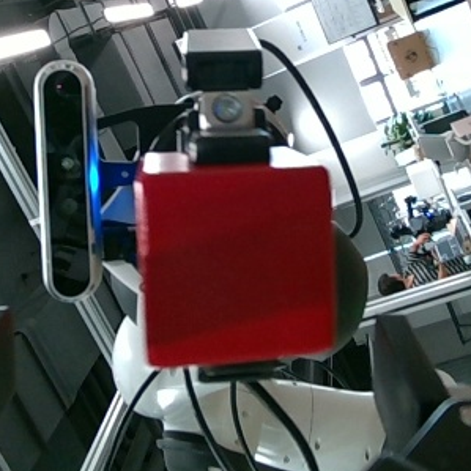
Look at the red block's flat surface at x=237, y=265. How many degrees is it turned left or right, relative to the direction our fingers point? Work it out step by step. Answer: Normal (right, down, forward): [0.10, 0.26, -0.96]
Fingers: [0.00, -0.32, 0.95]
Result: right by 6°
